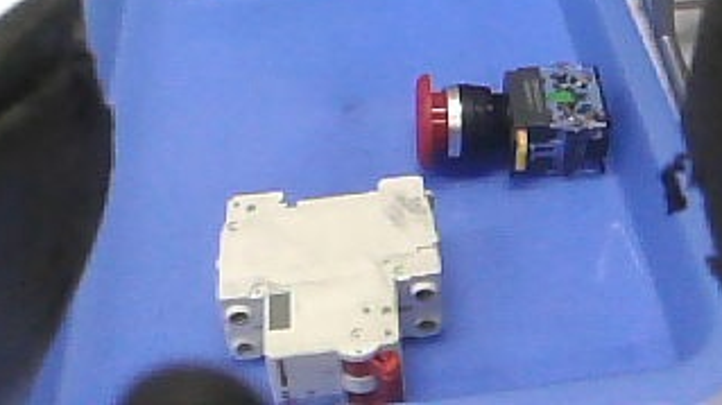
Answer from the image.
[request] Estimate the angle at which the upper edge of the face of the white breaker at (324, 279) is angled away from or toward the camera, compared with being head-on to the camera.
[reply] 35° away
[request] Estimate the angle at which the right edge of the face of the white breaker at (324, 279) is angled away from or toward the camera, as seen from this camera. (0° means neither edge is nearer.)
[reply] 7° toward
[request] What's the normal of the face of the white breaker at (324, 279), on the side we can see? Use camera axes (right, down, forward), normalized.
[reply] [-0.08, -0.61, -0.79]
